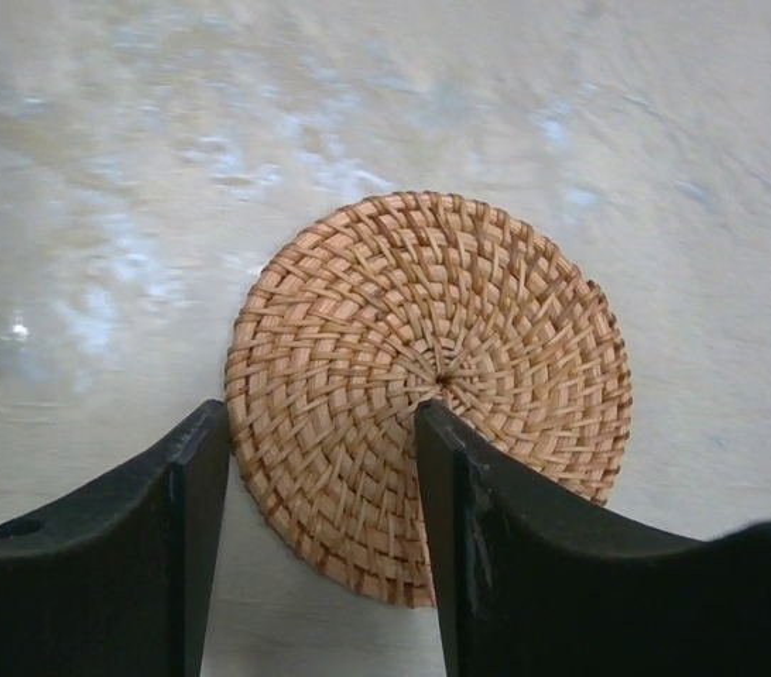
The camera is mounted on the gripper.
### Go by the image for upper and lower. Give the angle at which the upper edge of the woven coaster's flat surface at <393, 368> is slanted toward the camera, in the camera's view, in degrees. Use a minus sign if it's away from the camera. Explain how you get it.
Normal (right, down, forward): [0.17, -0.14, -0.98]
Result: -5

